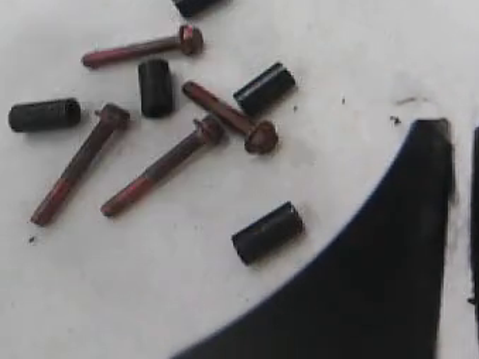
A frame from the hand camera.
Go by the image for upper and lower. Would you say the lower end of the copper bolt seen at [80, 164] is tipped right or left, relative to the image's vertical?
left
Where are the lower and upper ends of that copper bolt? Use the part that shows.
[36, 224] and [120, 108]
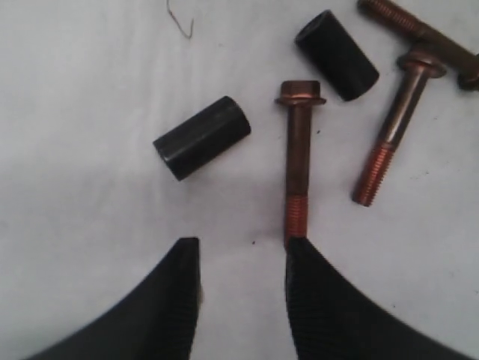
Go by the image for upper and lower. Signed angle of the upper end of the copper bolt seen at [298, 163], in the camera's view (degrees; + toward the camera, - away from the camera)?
7
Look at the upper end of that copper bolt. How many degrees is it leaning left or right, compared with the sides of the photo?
right by 2°
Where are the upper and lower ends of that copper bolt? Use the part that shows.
[301, 80] and [295, 246]
